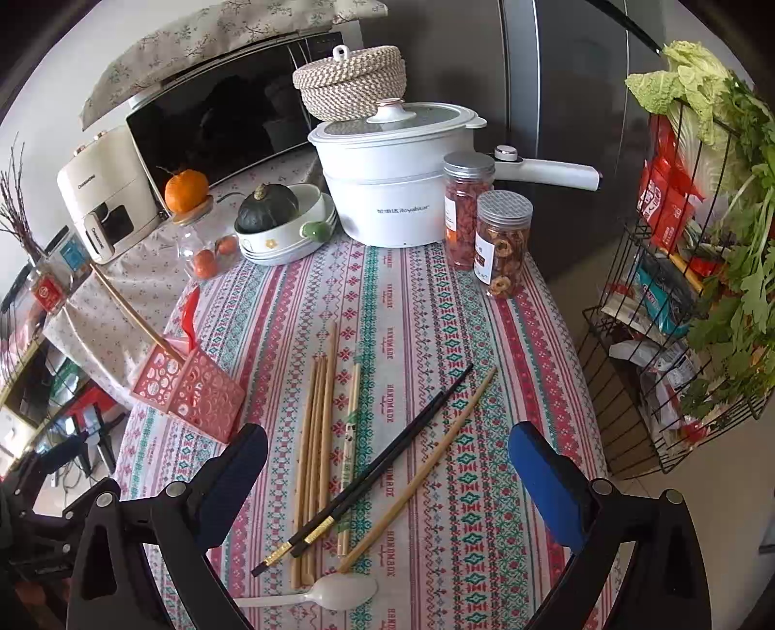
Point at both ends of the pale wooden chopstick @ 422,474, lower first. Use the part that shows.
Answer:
339,572 and 495,367
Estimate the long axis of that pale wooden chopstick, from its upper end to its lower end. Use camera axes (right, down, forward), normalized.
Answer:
x=-0.61, y=0.64, z=-0.46
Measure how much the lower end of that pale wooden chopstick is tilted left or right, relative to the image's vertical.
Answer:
37 deg left
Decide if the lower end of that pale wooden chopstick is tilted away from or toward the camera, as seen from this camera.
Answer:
toward
